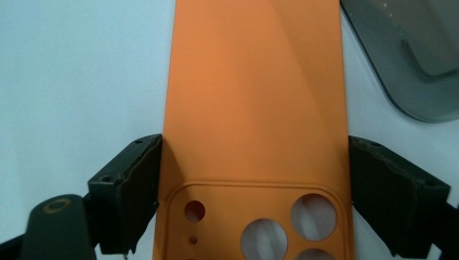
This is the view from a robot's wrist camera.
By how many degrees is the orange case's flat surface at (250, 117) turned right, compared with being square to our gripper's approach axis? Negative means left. -2
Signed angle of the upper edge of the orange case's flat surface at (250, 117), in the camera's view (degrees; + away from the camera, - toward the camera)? 17
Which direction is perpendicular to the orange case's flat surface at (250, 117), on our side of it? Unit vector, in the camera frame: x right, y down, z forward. (-0.03, -0.23, -0.97)
